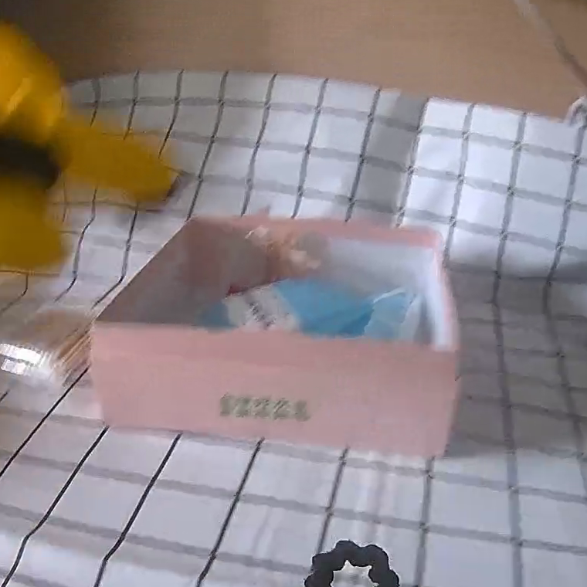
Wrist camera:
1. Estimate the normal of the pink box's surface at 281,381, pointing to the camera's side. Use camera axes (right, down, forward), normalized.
[-0.17, 0.32, -0.93]
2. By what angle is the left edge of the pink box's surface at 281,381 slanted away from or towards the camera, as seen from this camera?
12 deg away from the camera.
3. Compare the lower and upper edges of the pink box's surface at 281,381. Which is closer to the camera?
The upper edge.
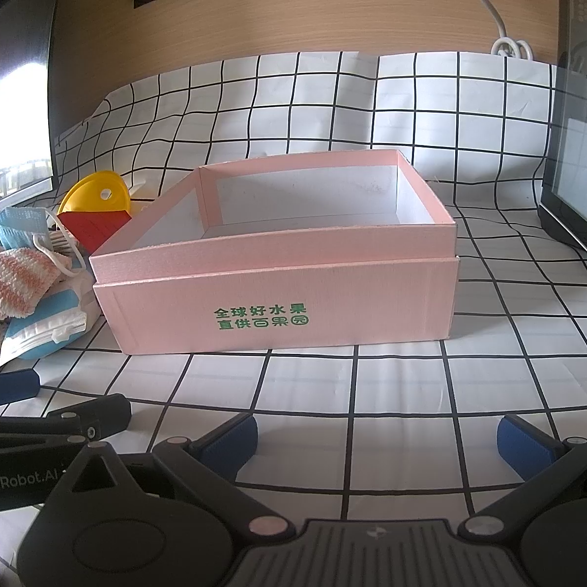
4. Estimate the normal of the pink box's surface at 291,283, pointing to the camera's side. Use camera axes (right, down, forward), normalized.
[-0.08, 0.45, -0.89]
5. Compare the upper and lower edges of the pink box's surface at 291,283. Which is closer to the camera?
The upper edge.
